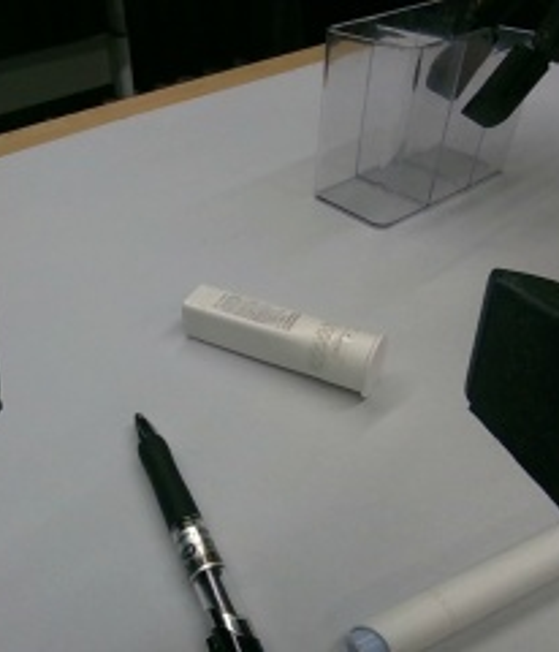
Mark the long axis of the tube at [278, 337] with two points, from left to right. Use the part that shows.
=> [181, 307] and [379, 367]
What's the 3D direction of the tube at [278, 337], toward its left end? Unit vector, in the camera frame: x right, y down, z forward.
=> [-0.90, -0.27, 0.35]
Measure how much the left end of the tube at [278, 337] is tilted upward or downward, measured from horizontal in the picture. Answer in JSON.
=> {"direction": "up", "degrees": 17}
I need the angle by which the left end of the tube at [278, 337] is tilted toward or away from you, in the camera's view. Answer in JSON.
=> {"direction": "away", "degrees": 21}
